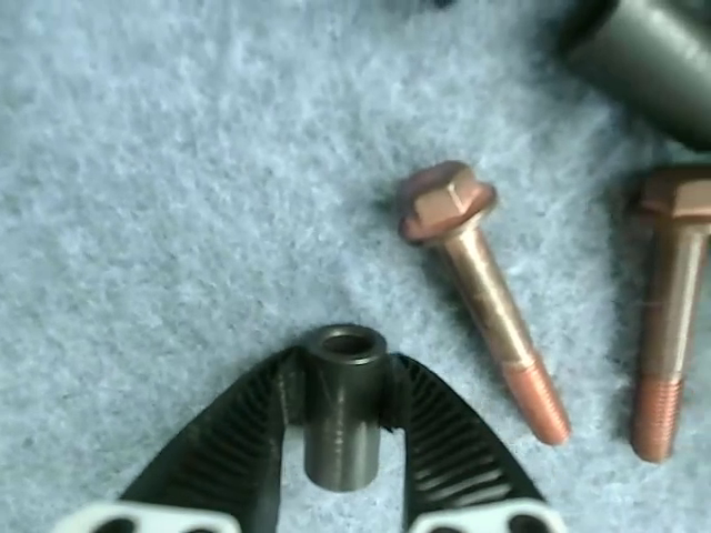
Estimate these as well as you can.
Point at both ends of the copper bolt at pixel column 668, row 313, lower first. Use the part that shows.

column 653, row 462 and column 682, row 166

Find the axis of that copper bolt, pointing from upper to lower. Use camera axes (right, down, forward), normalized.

[0.20, 0.87, 0.45]

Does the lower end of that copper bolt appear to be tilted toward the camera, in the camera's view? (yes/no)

No

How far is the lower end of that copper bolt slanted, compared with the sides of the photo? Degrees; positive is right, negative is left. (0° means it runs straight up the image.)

-6

